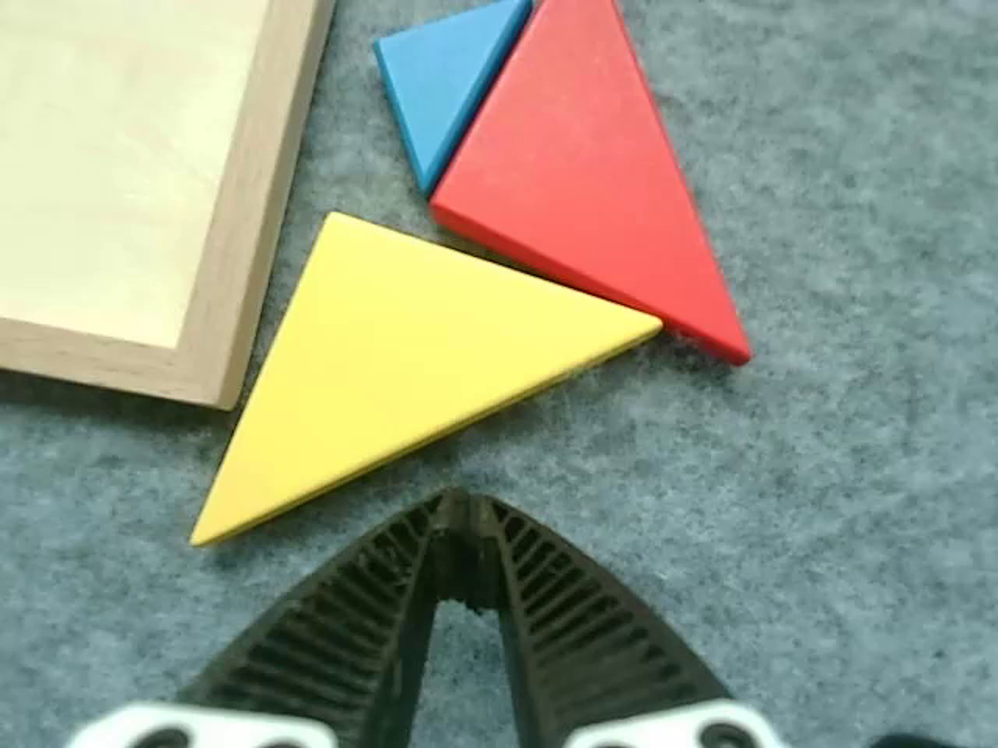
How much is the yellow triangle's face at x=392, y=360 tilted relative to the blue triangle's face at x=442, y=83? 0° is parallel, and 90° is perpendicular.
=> 1 degree.
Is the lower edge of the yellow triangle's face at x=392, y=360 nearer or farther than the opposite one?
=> Nearer.
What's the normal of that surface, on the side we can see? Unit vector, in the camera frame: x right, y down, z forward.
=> [-0.03, -0.17, -0.99]
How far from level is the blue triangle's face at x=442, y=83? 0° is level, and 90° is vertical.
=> 1 degree.
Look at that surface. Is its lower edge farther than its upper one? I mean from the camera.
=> No.
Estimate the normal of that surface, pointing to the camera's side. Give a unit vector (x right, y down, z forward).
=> [-0.02, -0.16, -0.99]
